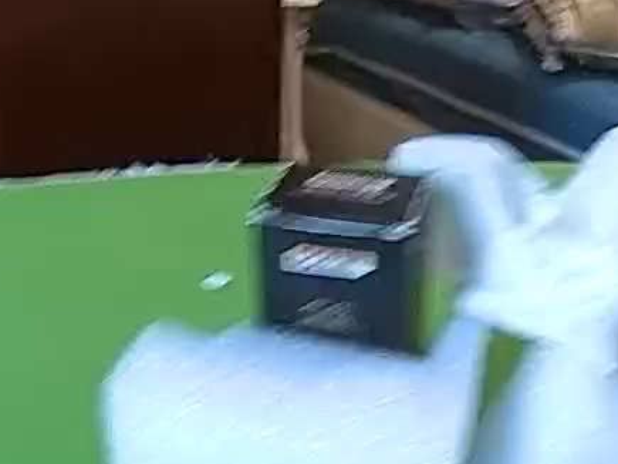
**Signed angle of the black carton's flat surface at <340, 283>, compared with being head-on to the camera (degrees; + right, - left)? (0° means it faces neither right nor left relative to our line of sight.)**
-13

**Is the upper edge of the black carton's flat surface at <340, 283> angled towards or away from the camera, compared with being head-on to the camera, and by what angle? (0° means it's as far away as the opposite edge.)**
23° towards

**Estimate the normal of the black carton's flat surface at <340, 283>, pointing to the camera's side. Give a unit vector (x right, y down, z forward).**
x=-0.24, y=0.34, z=-0.91

